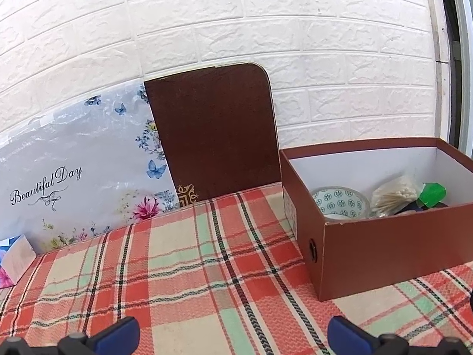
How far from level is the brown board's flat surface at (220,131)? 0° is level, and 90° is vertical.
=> 85 deg
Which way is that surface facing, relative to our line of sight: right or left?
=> right
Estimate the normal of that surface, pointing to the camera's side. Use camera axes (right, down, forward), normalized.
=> (0.22, 0.29, -0.93)
